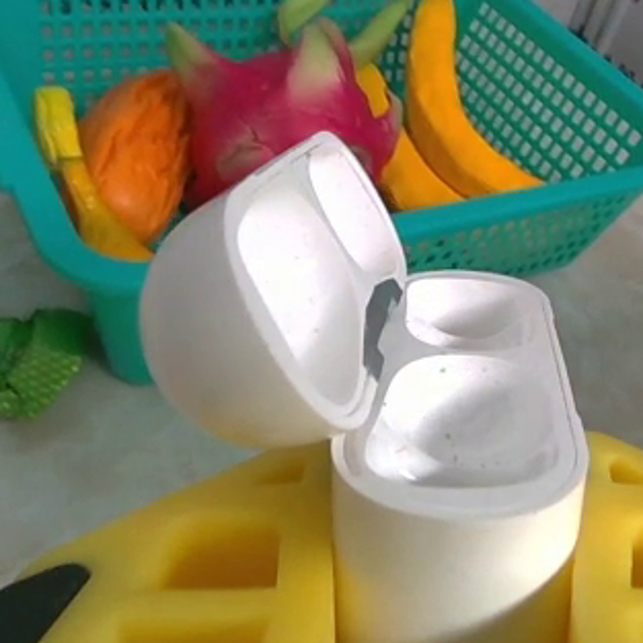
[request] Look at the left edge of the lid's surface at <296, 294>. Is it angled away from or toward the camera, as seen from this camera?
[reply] Toward.
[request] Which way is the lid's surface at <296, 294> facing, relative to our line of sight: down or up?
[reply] Up.
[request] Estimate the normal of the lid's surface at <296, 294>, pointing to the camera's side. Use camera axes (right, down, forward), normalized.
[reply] (0.83, -0.43, -0.35)
